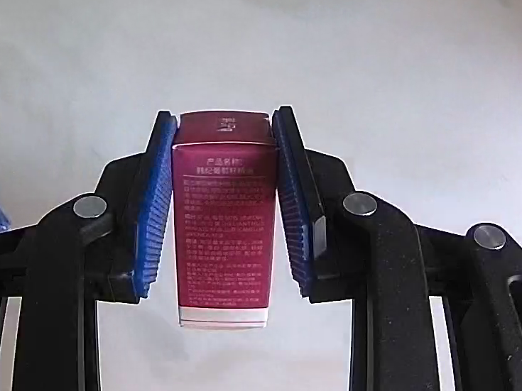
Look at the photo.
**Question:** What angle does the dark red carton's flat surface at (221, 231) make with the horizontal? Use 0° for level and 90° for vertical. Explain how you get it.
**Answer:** Normal (right, down, forward): x=-0.02, y=0.29, z=-0.96
Up: x=-0.25, y=-0.22, z=-0.94
Result: 32°.

